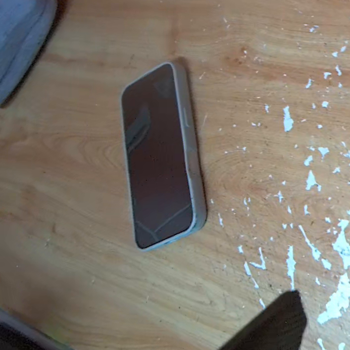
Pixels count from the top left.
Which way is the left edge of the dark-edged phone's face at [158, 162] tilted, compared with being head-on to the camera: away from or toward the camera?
away from the camera
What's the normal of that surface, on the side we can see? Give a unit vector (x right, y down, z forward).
(-0.83, -0.03, -0.55)
